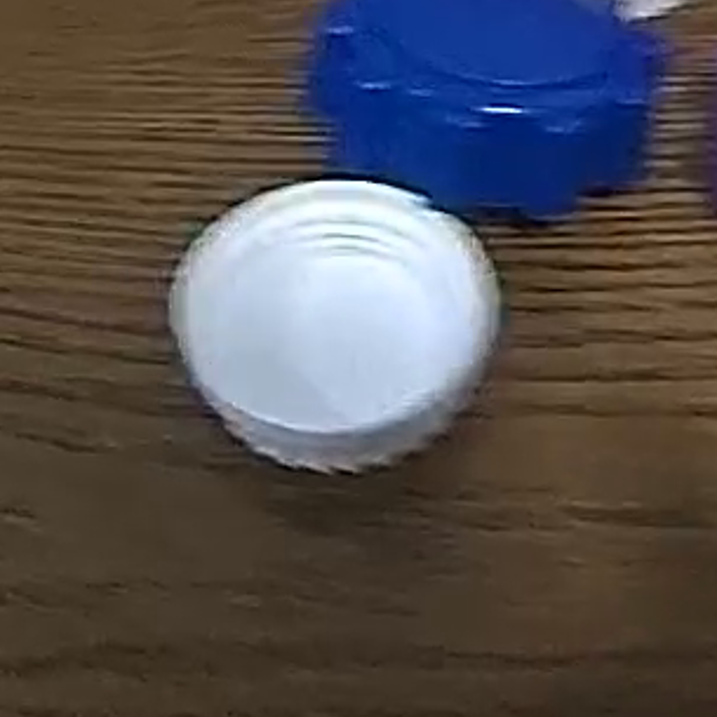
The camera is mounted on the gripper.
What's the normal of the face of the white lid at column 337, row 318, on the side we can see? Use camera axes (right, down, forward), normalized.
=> (-0.03, -0.47, -0.88)
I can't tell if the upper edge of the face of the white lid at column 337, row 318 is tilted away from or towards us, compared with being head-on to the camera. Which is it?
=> away from us
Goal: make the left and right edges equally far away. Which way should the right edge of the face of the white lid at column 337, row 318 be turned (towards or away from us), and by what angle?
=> turn it 2° away from us
